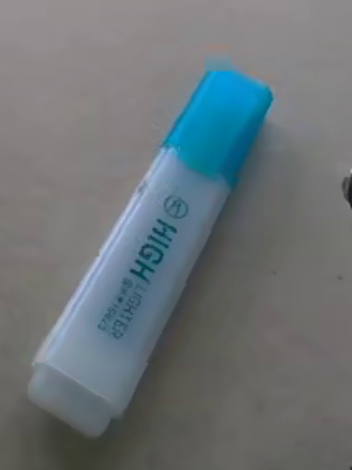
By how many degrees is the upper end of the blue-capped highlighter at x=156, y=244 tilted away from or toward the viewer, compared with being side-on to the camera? 30° away
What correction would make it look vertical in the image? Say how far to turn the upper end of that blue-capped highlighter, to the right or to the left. turn it 28° left
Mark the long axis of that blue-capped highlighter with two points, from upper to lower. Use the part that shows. x=246, y=75 and x=60, y=419
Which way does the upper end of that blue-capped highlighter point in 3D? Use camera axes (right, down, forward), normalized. [0.41, -0.77, 0.49]
